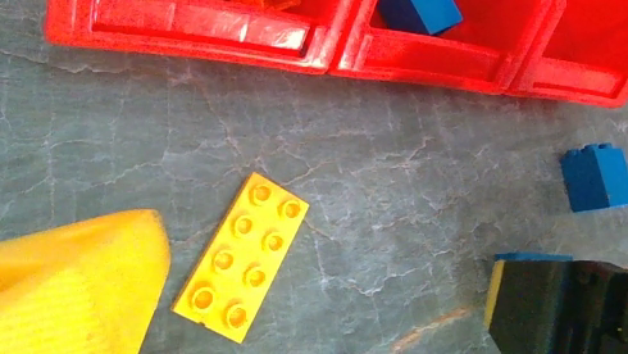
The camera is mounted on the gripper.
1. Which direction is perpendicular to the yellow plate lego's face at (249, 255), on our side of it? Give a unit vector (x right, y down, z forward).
[0.34, -0.16, -0.93]
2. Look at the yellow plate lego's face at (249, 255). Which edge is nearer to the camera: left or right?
the left edge
